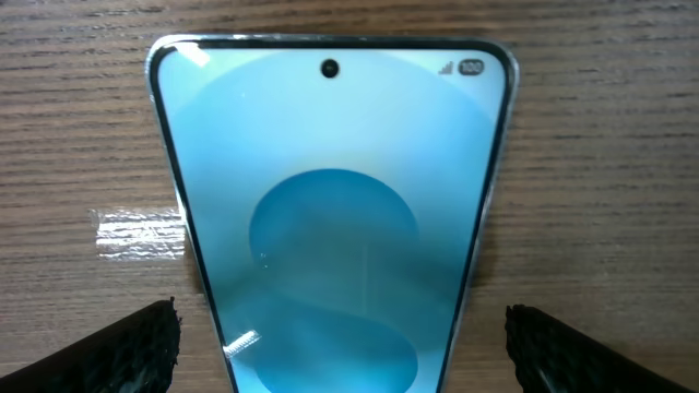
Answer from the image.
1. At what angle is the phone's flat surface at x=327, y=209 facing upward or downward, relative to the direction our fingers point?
4 degrees down
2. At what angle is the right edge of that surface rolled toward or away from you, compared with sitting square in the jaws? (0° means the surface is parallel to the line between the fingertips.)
1 degree away
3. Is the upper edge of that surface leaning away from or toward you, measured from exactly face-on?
toward
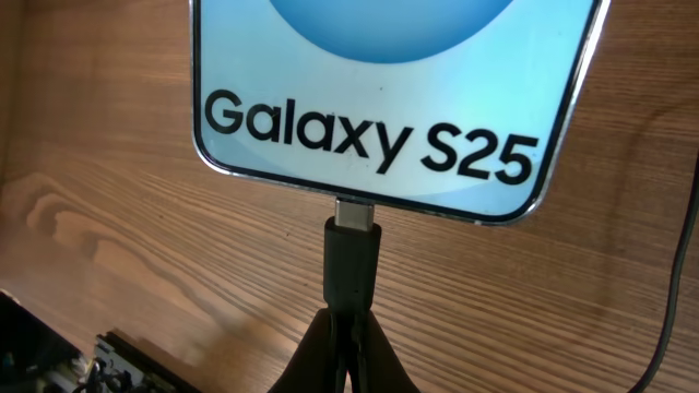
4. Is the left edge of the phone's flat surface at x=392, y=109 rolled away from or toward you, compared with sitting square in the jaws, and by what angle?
13 degrees away
